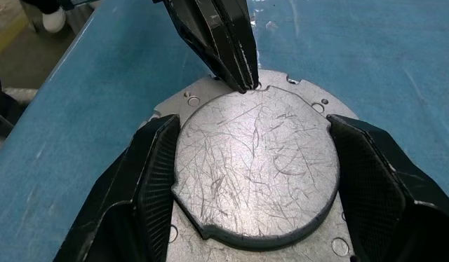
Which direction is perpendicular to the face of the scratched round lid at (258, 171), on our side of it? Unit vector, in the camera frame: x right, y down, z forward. x=-0.01, y=-0.59, z=-0.81
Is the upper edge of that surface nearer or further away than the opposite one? Further away.
